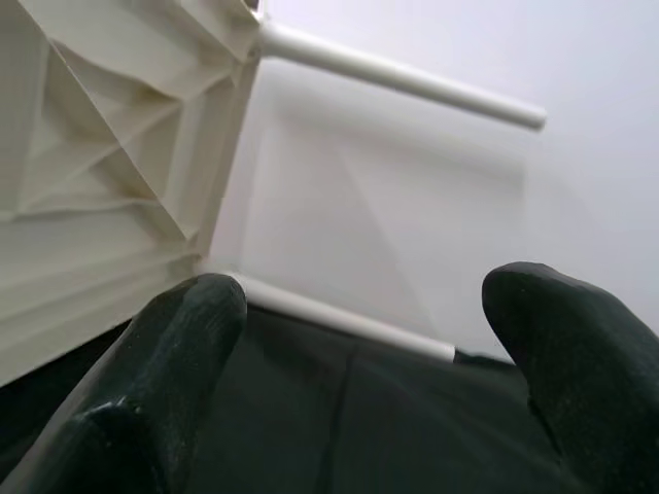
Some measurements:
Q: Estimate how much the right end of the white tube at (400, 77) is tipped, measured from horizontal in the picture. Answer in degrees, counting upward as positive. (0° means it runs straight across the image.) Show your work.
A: Ends: right (545, 121); left (259, 35)
Result: -17
